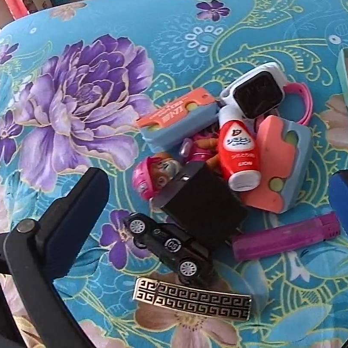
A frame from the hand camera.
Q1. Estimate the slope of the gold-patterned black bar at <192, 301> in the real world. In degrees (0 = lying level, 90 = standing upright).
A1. 1°.

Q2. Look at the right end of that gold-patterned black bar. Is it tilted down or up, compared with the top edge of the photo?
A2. Down.

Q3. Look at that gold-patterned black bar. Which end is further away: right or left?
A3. The left end.

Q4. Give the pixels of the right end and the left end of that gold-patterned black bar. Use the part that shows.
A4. <251, 310> and <134, 286>

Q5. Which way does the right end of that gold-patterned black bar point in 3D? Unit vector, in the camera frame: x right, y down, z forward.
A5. x=0.95, y=0.15, z=-0.29

